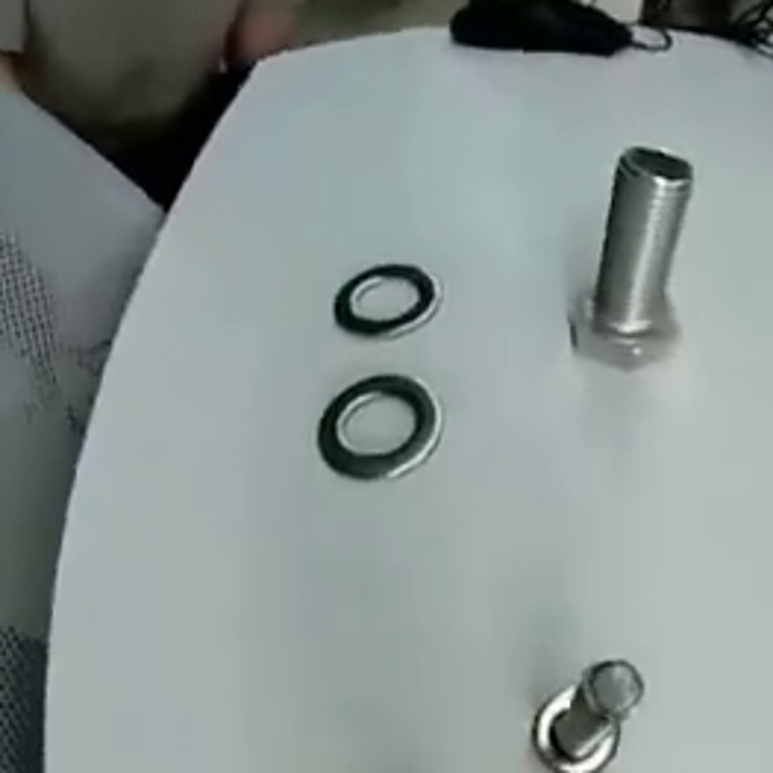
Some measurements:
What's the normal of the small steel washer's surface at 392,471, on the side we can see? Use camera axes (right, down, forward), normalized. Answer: (-0.20, -0.61, -0.76)
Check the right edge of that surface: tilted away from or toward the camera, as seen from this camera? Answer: Toward
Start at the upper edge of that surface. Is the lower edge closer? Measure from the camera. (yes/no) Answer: Yes
